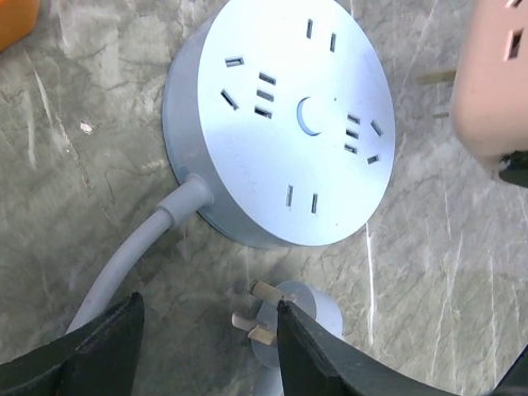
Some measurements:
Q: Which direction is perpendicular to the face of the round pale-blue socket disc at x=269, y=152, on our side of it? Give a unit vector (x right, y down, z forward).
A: [0.59, -0.11, -0.80]
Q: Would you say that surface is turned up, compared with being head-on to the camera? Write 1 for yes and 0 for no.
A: 1
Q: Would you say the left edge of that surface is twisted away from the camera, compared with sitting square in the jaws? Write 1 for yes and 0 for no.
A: 0
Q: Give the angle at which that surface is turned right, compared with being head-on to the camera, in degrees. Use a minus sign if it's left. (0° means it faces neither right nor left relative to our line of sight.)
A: 38
